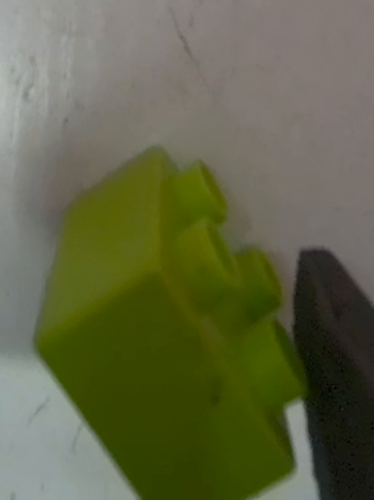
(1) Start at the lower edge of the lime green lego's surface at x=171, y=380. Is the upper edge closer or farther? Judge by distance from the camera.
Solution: closer
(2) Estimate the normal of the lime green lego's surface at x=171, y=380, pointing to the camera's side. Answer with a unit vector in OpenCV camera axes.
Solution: x=0.01, y=0.51, z=-0.86
